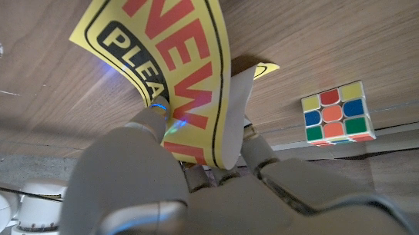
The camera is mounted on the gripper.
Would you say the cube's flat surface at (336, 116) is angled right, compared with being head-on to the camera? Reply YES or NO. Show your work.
Normal (right, down, forward): x=-0.64, y=-0.20, z=-0.74
Result: NO
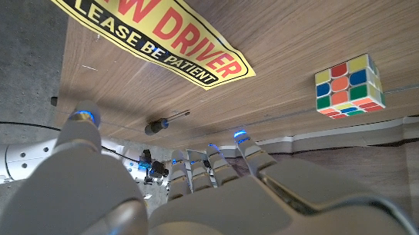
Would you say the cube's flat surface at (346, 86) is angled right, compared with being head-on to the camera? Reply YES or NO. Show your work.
Normal (right, down, forward): x=-0.76, y=-0.22, z=-0.61
Result: NO
